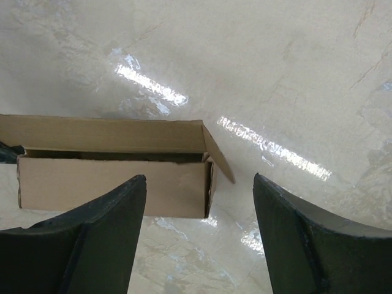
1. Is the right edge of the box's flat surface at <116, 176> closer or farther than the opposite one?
Closer.
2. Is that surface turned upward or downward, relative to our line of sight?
Down.
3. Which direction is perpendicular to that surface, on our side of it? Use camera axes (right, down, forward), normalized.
x=-0.14, y=0.12, z=-0.98
